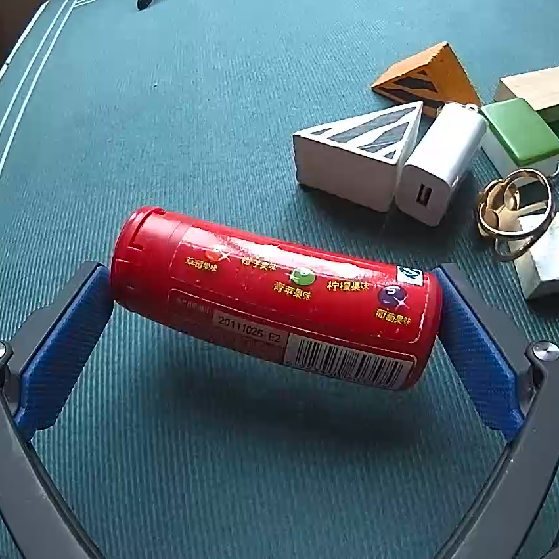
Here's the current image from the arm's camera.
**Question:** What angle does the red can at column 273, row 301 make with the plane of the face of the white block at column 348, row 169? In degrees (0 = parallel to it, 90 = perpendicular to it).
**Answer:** 12 degrees

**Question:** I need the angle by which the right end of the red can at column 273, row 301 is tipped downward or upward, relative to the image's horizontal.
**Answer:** 14 degrees down

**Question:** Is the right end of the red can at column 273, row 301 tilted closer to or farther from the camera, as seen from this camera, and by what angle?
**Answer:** 9 degrees closer

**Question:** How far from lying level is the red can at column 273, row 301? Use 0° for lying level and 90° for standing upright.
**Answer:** 3 degrees

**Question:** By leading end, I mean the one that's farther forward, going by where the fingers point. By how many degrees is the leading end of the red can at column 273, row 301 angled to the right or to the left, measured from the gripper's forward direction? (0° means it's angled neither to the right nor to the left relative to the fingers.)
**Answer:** 74 degrees left

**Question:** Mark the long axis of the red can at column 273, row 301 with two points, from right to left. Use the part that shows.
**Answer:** column 436, row 333 and column 113, row 252

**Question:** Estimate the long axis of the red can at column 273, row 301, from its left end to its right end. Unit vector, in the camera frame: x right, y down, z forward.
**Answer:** [0.96, 0.24, -0.13]

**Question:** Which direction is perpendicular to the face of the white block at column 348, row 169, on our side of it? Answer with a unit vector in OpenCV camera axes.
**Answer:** [-0.47, 0.80, -0.37]

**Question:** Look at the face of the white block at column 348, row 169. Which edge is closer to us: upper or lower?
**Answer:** Upper

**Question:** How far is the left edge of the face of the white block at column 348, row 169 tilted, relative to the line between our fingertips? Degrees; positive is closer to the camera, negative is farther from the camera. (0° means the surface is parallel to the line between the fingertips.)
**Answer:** -29

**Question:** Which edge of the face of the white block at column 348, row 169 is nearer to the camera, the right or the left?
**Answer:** Right

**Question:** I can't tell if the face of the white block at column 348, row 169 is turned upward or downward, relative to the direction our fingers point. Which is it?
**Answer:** Down

